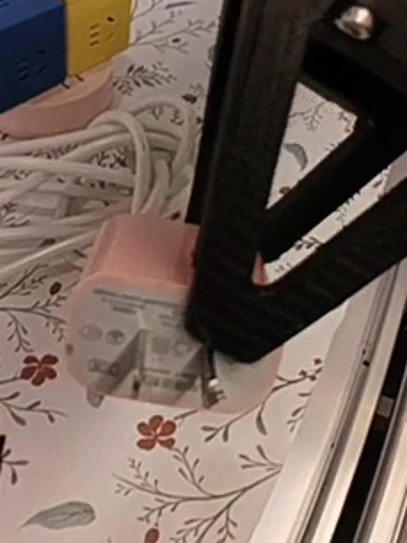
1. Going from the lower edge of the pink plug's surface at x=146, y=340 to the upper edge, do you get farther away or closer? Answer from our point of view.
Closer
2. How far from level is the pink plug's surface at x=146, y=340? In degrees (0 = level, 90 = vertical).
59 degrees
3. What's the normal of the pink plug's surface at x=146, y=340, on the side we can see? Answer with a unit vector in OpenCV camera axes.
x=0.01, y=0.37, z=-0.93
